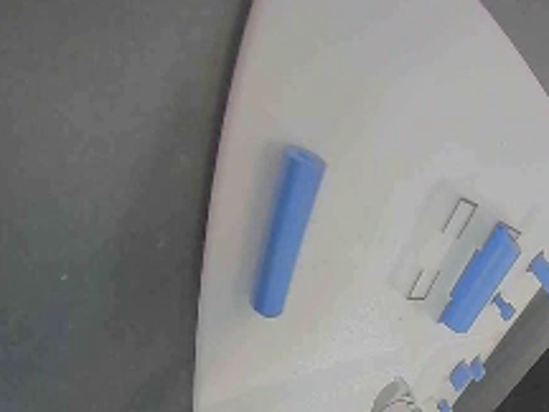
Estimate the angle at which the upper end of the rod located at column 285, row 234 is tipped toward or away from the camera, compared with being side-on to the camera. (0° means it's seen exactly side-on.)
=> 24° toward
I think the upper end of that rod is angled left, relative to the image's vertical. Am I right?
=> No
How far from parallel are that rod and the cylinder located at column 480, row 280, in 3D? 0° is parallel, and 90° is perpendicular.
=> 2°
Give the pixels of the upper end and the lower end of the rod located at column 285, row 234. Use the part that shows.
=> column 309, row 150 and column 264, row 316
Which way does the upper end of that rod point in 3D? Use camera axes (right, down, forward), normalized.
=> [0.27, -0.90, -0.35]
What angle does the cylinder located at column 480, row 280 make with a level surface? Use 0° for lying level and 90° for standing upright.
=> 0°
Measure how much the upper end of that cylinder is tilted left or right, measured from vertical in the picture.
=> 34° right
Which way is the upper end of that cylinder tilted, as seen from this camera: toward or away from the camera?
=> Toward
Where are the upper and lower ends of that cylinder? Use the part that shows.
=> column 513, row 231 and column 448, row 328
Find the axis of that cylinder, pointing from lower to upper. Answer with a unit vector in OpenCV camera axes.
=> [0.29, -0.88, -0.36]
